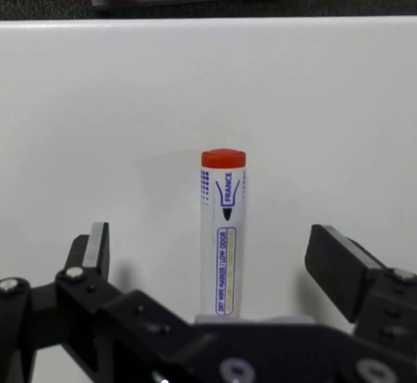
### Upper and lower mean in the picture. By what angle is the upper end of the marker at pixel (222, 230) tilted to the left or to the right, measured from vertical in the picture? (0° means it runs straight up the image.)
1° to the right

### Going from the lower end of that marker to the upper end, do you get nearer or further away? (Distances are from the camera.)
Nearer

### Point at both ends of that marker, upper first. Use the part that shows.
(224, 148) and (221, 316)

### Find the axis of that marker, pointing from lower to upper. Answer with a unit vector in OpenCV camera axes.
x=0.01, y=-0.94, z=-0.34

